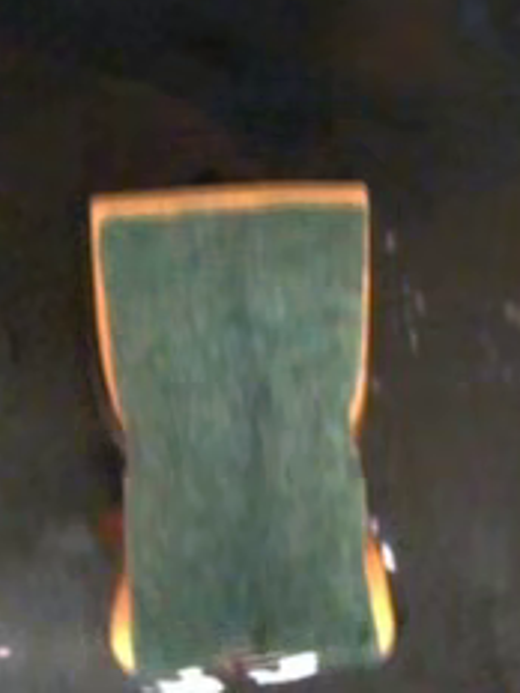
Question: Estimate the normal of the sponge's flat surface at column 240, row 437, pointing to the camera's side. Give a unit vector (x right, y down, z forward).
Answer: x=0.10, y=0.08, z=-0.99

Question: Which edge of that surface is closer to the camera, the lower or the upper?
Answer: Upper

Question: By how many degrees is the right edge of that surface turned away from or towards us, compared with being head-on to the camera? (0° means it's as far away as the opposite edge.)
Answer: 5 degrees away

